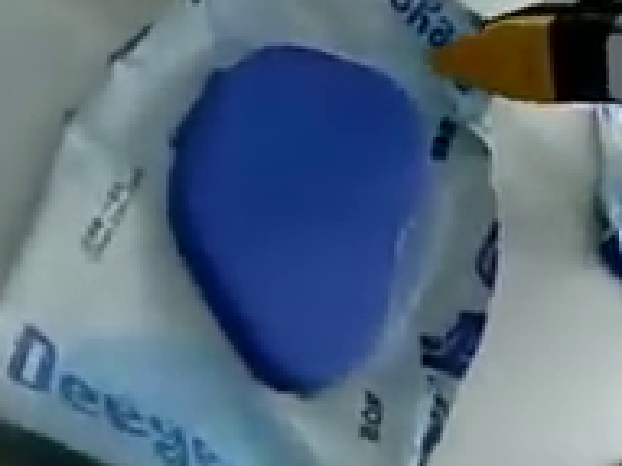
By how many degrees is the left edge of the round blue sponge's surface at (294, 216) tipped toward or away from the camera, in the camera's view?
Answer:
toward by 36°
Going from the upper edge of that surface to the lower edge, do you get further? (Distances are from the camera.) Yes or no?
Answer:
no
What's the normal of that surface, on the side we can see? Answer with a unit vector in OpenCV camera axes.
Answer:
x=0.57, y=-0.35, z=-0.74
